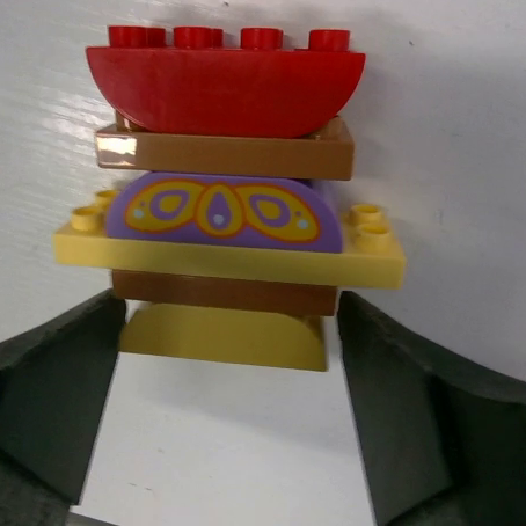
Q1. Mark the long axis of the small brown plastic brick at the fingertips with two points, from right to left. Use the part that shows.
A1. x=336, y=303 and x=111, y=284

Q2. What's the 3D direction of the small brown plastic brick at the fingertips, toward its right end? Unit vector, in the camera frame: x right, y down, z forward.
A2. [1.00, 0.08, -0.03]

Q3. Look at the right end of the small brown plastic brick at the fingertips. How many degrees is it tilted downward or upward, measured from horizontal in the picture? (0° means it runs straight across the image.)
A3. 5 degrees down

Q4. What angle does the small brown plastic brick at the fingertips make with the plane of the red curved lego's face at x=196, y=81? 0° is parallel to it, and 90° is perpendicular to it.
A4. 2 degrees

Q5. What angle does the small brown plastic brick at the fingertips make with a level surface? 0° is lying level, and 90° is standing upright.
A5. 2 degrees

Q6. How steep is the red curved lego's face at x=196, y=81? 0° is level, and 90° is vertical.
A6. 2 degrees

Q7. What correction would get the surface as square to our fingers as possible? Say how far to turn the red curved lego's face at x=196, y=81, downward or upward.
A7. turn it 23 degrees down

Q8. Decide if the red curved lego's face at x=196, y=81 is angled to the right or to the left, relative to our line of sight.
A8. left

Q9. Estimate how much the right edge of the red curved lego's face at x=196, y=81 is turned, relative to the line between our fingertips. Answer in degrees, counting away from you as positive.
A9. -7

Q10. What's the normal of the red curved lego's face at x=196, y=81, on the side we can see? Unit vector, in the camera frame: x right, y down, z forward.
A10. [-0.11, 0.48, -0.87]

